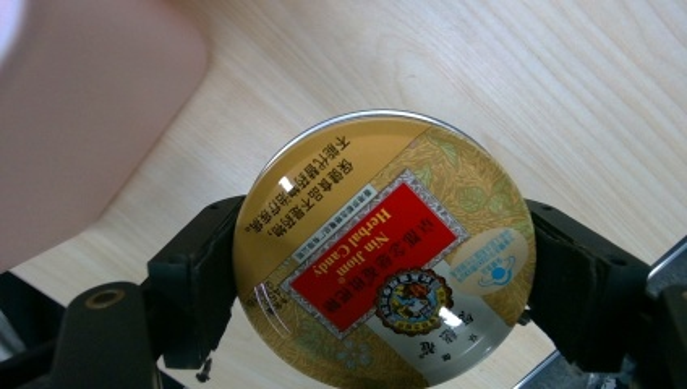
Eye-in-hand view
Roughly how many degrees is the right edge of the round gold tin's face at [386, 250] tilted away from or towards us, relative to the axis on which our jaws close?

Towards by 3°.

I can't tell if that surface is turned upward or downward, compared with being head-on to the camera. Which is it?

Down.

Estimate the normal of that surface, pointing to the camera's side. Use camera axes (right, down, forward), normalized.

[-0.04, 0.24, -0.97]

